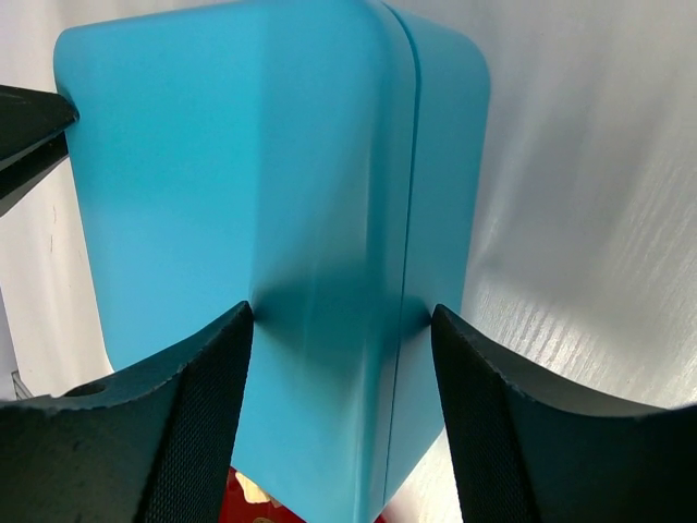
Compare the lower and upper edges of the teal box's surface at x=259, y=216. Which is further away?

lower

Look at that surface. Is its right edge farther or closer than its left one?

closer

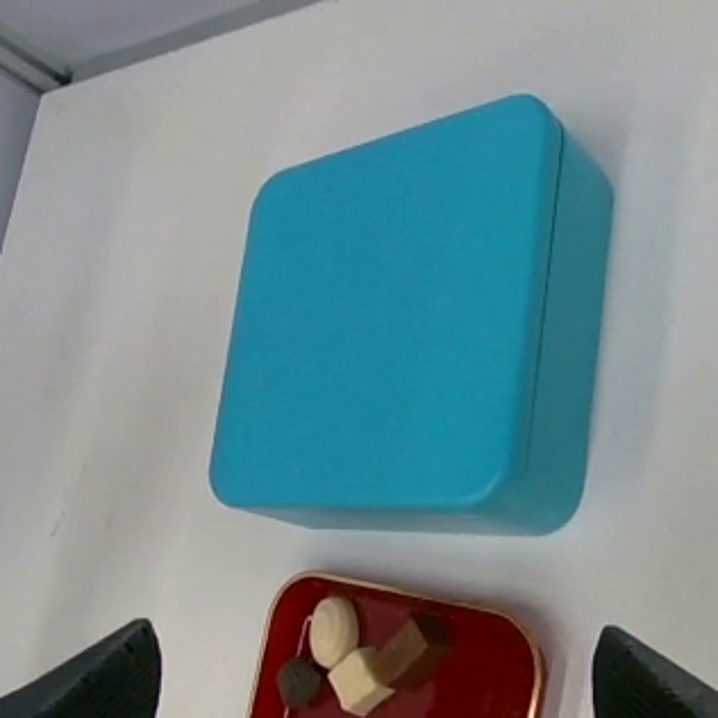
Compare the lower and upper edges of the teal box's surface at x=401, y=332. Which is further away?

upper

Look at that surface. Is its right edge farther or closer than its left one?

closer

